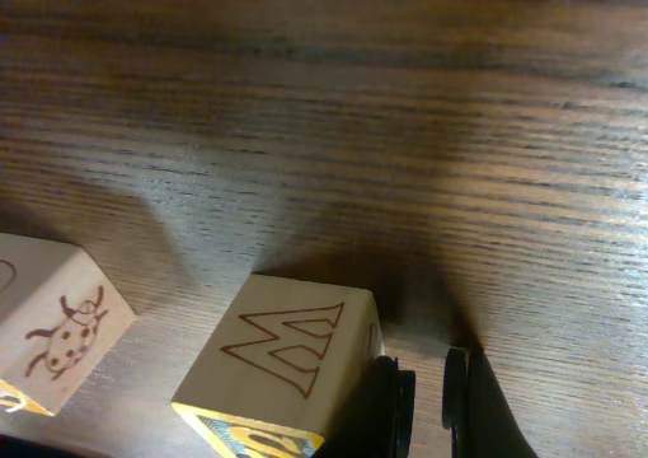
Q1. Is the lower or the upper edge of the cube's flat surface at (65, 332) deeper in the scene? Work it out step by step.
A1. Normal (right, down, forward): (0.92, 0.10, -0.37)
Result: the lower edge

